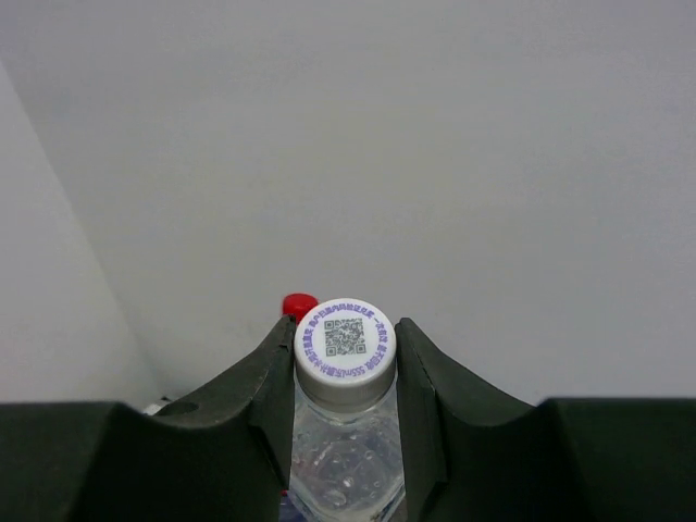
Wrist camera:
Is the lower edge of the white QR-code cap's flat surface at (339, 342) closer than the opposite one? Yes.
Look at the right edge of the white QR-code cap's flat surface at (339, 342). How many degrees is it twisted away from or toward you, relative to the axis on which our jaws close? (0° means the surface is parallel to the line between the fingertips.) Toward by 3°.
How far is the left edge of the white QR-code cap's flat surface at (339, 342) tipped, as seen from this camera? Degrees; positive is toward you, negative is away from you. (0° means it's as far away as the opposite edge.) -5
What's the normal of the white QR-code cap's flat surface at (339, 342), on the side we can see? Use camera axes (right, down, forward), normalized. x=-0.06, y=-0.76, z=-0.65
